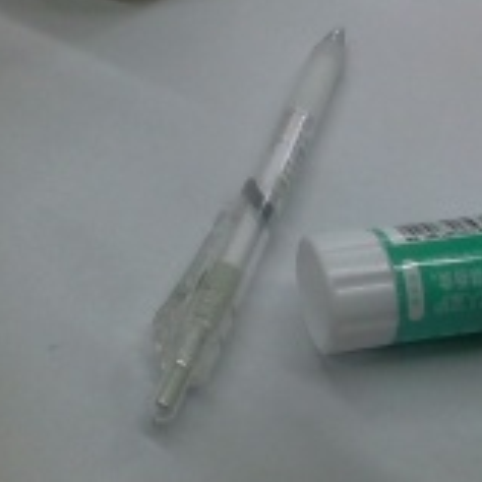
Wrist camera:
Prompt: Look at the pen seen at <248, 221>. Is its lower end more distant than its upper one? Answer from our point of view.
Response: No.

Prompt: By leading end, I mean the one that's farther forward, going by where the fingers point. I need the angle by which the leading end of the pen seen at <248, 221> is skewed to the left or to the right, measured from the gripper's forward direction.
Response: 29 degrees right.

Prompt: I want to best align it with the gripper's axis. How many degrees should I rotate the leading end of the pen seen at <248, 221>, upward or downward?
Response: Turn it 29 degrees down.

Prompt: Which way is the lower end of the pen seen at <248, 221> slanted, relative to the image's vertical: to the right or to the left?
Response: Left.

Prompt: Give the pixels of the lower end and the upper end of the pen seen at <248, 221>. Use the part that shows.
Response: <149, 416> and <344, 30>

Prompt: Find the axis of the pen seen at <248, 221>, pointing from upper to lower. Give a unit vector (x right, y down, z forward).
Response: x=-0.38, y=0.74, z=-0.56

